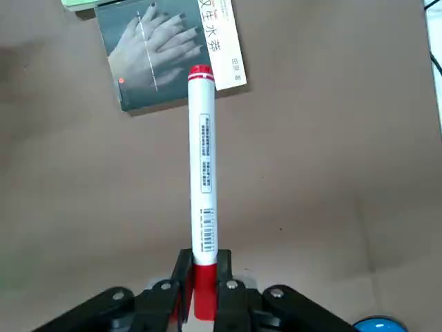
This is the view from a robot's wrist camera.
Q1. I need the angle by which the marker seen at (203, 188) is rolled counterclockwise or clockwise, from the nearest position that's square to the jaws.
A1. 1° CCW

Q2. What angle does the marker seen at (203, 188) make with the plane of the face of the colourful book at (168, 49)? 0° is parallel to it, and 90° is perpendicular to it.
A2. 12°

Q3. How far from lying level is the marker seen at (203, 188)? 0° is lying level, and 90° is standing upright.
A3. 14°

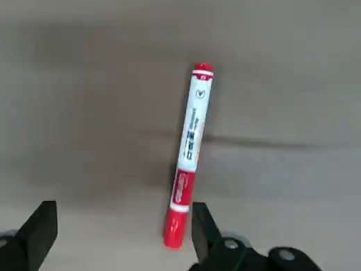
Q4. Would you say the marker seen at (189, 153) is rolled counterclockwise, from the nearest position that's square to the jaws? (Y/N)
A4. N

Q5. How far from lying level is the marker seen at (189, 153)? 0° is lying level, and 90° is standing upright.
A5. 5°

